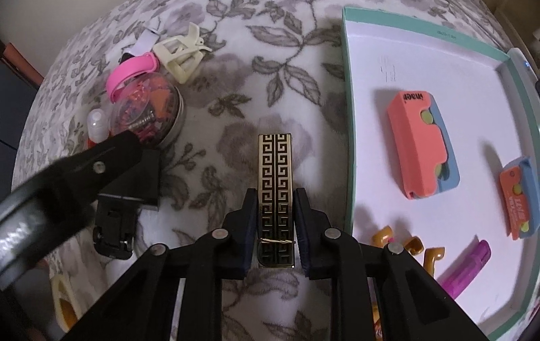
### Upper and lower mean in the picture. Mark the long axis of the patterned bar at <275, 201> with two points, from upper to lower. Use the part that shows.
<273, 133> and <276, 268>

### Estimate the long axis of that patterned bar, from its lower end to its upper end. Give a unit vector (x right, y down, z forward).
(-0.01, -0.98, 0.22)

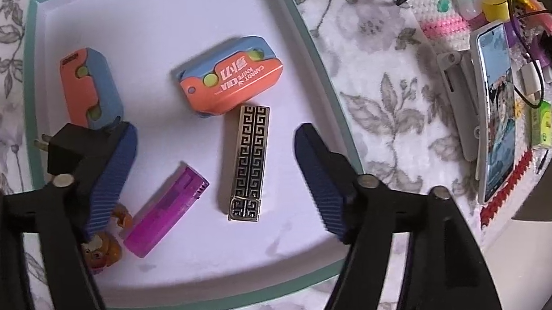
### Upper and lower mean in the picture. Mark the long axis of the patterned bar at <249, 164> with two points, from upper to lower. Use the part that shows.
<254, 105> and <243, 221>

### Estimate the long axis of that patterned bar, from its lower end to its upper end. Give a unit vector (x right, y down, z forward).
(0.06, -1.00, 0.03)

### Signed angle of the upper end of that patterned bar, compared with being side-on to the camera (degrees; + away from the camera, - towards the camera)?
0

